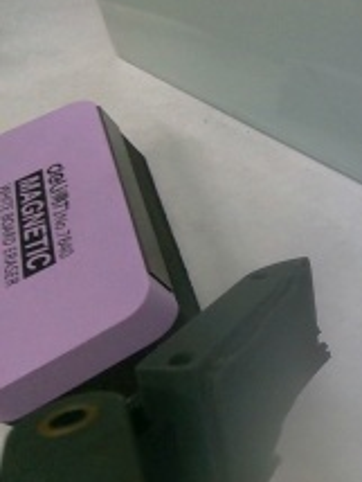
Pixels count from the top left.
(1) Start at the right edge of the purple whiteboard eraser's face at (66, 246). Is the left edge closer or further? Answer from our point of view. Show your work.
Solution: Normal (right, down, forward): [-0.53, -0.57, -0.62]
Result: Further.
